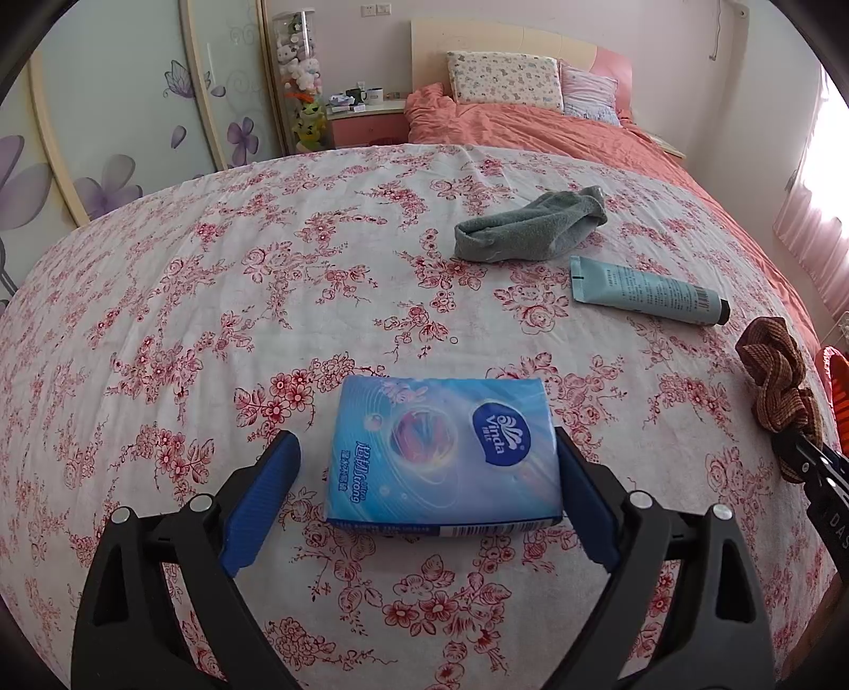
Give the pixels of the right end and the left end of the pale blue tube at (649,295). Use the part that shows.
(729,317) and (566,276)
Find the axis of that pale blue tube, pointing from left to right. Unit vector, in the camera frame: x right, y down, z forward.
[0.94, 0.18, -0.29]
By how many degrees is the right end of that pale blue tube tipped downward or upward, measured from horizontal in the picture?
Down by 14 deg
